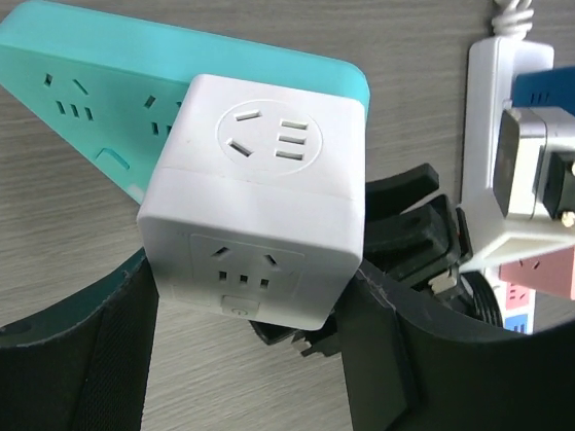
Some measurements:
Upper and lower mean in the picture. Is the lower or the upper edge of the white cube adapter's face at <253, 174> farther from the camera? upper
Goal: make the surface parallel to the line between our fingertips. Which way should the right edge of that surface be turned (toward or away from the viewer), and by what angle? turn it 3° toward the viewer
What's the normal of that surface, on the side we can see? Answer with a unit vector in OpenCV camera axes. (0.11, -0.50, -0.86)
